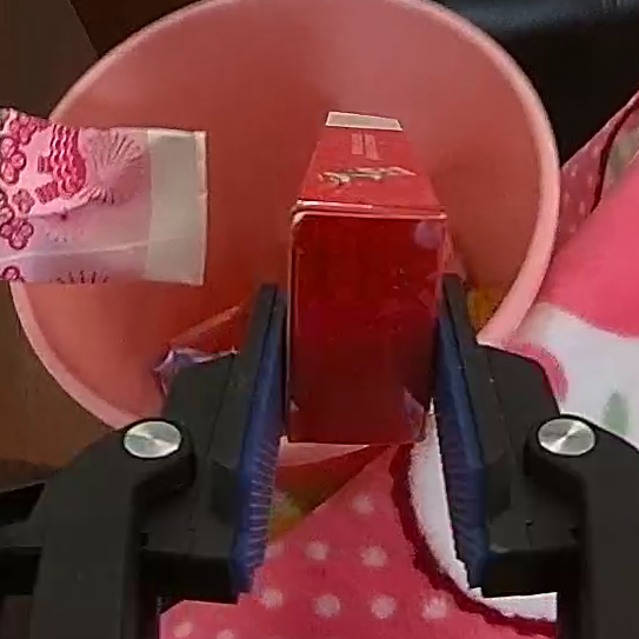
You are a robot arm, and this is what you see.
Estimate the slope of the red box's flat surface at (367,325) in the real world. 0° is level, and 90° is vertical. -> 47 degrees
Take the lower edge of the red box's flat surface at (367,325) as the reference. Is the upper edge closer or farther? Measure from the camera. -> Closer
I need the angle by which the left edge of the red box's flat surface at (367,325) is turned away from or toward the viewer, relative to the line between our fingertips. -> 2 degrees toward
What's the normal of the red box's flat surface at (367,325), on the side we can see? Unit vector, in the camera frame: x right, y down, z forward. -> x=-0.01, y=0.45, z=-0.89
